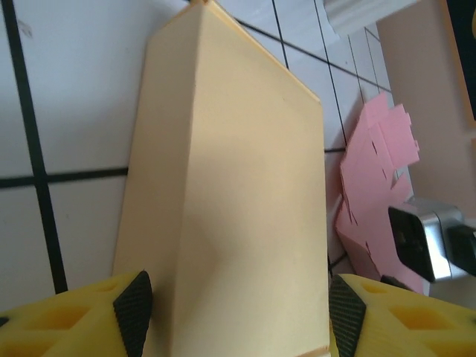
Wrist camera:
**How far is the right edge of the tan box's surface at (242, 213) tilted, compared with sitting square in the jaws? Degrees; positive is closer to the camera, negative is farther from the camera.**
-47

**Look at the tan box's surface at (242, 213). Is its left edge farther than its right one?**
no

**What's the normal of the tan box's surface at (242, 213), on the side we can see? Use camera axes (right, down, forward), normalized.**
[0.73, -0.13, -0.67]

